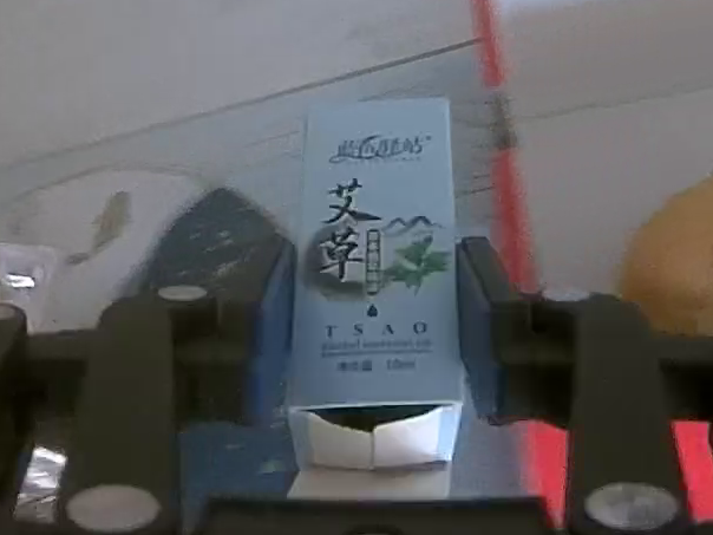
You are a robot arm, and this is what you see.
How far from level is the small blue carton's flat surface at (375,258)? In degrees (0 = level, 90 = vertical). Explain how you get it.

Normal (right, down, forward): [-0.14, -0.56, -0.82]
Up: [-0.22, -0.57, -0.79]
Result: 5°.

